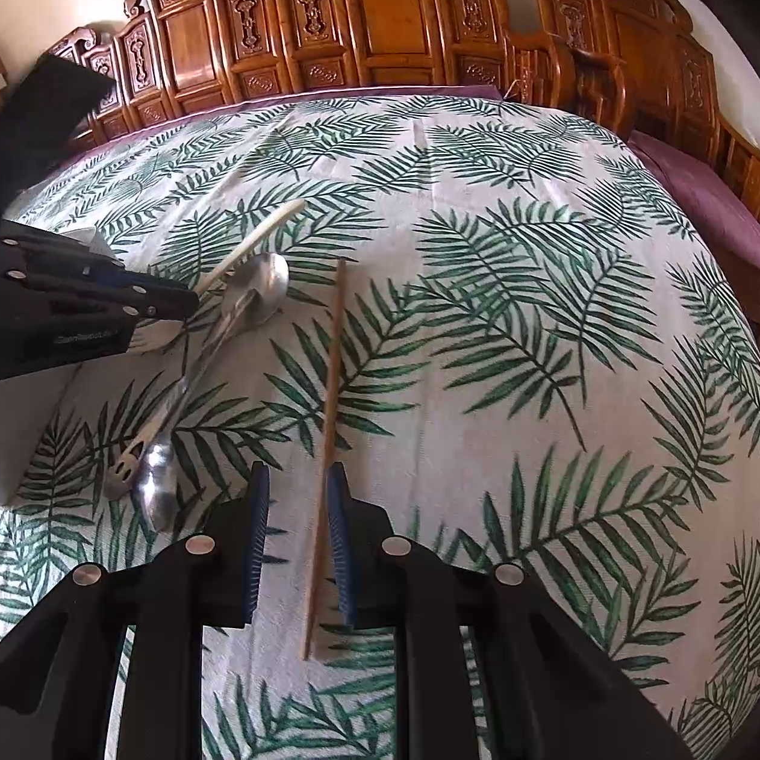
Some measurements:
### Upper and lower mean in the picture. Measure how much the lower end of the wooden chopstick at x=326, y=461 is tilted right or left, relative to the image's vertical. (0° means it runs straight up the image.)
5 degrees left

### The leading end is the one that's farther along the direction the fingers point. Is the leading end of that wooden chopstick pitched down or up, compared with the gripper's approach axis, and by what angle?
46 degrees up

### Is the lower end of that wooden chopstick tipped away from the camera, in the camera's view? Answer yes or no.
no

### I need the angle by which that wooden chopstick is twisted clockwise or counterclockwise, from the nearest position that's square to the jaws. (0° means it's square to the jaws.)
9 degrees clockwise

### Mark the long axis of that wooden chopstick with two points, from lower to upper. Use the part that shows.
x=304, y=660 and x=341, y=258

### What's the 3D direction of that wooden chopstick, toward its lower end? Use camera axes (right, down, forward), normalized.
[0.00, 0.86, -0.51]

